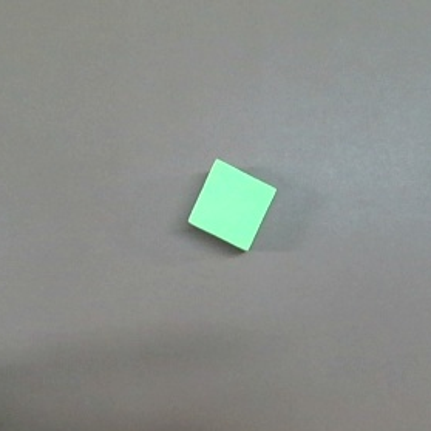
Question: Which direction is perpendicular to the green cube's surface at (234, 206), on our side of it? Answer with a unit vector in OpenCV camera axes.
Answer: [-0.08, -0.04, -1.00]

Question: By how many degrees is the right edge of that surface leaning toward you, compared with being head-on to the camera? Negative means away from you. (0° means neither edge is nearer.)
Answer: 3

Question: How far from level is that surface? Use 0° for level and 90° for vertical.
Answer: 1°

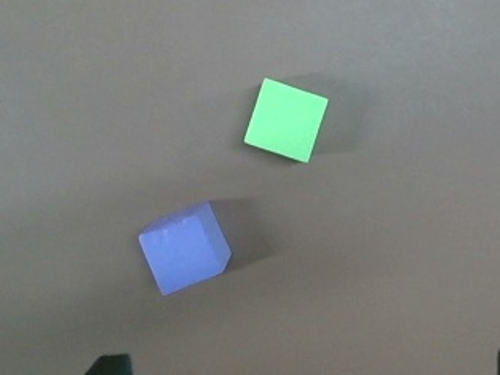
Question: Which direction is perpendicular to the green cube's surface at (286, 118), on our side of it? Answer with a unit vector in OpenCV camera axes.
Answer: [-0.15, 0.17, -0.97]

